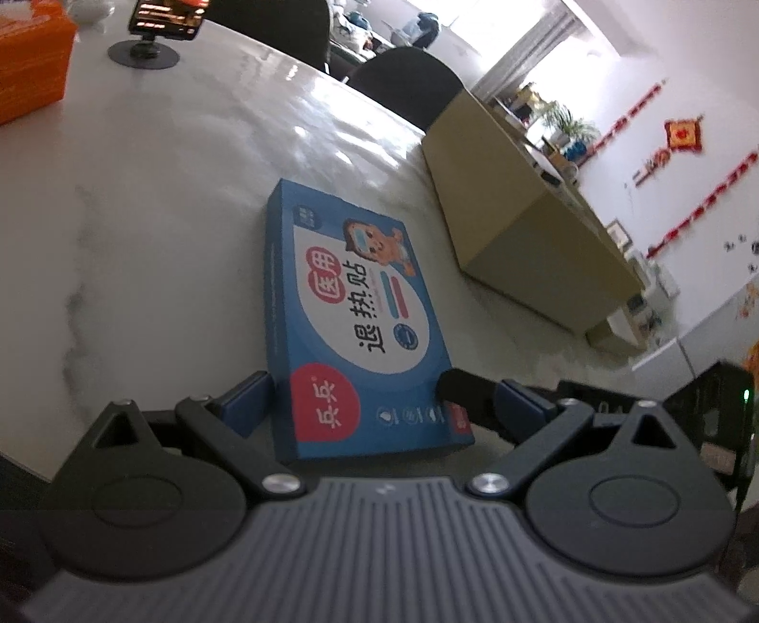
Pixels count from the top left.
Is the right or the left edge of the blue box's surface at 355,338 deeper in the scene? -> The right edge
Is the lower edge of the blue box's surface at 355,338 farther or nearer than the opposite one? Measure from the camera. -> Nearer
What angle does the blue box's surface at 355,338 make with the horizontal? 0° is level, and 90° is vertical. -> 4°
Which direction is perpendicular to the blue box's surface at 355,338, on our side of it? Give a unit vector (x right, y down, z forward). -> x=0.51, y=-0.52, z=-0.68
